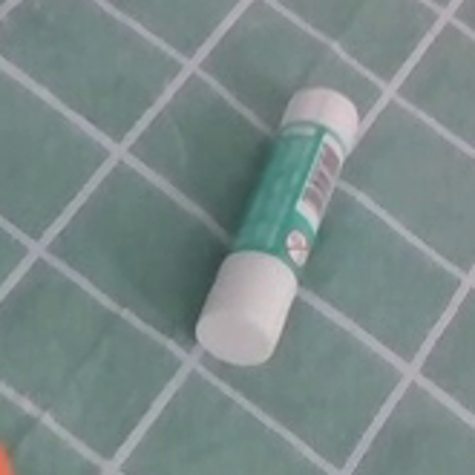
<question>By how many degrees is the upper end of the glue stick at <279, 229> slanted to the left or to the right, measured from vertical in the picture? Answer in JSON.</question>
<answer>{"direction": "right", "degrees": 21}</answer>
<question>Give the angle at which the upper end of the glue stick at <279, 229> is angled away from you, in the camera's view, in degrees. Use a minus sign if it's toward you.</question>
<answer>42</answer>
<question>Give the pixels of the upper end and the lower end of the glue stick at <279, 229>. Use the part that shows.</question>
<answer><332, 90> and <227, 363></answer>
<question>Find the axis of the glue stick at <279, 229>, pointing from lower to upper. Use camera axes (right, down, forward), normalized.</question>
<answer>[0.27, -0.70, 0.66]</answer>
